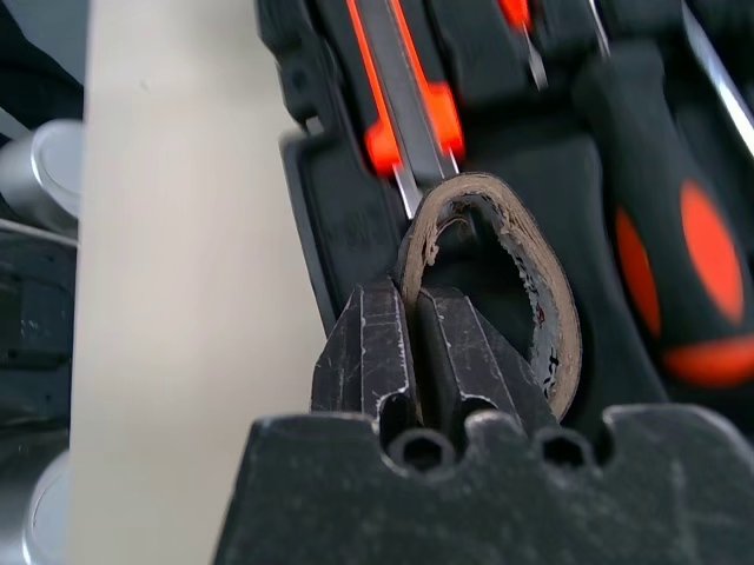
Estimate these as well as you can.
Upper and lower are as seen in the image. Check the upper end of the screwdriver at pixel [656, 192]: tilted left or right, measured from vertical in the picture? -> left
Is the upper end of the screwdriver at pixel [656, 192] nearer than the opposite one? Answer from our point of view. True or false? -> false
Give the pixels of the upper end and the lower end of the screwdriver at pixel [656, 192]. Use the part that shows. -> [587, 1] and [727, 387]
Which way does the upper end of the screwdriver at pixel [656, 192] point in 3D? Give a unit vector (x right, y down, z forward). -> [-0.17, -0.95, 0.26]
